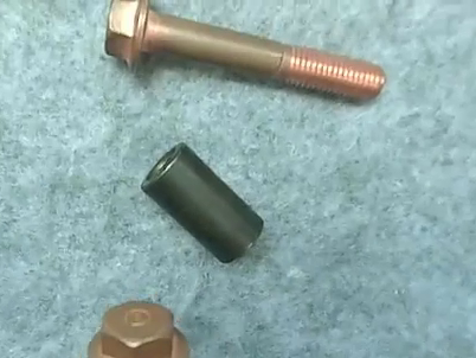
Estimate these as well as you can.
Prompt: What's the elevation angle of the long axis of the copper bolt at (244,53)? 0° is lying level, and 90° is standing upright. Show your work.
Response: Ends: right (383,86); left (108,20)
Axis, left to right (right, down, forward): (0.95, 0.21, 0.24)
Up: (0.10, 0.21, -0.97)
Result: 6°

